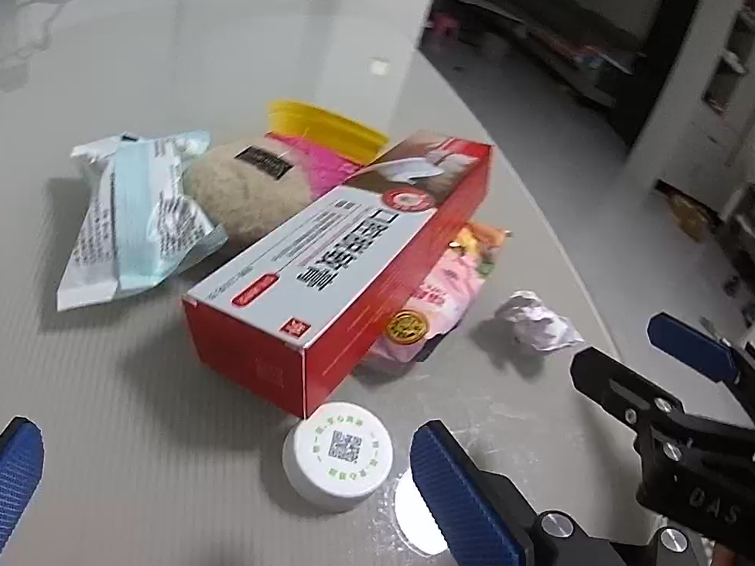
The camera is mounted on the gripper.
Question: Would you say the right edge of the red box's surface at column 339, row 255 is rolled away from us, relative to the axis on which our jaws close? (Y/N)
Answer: N

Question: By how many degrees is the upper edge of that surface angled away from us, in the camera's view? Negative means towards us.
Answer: 57

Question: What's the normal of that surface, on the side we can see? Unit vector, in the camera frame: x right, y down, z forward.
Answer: [0.05, -0.81, -0.59]

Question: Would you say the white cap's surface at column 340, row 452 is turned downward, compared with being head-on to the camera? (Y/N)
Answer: N

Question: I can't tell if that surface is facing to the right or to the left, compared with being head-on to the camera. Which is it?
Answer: to the right

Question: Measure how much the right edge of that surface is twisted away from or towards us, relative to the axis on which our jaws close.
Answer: 7 degrees away from us

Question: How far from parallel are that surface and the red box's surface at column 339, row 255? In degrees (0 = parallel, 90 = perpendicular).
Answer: 19 degrees

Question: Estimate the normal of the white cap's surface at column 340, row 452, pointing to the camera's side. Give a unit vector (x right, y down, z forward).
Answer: [0.36, -0.67, -0.65]

